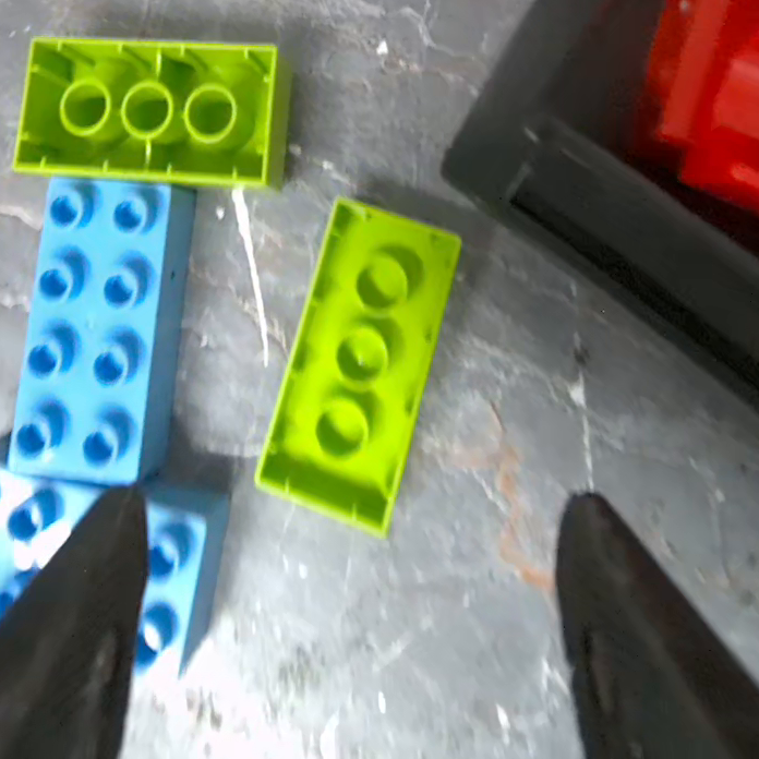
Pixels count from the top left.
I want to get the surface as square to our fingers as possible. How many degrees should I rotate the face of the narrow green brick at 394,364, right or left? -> Turn it 12° right.
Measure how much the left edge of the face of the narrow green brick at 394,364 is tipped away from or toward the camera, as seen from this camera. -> 6° away.
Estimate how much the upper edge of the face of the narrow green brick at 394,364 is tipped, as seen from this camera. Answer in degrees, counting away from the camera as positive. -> -7
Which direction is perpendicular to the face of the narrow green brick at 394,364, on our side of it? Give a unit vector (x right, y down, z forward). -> x=-0.13, y=0.14, z=-0.98
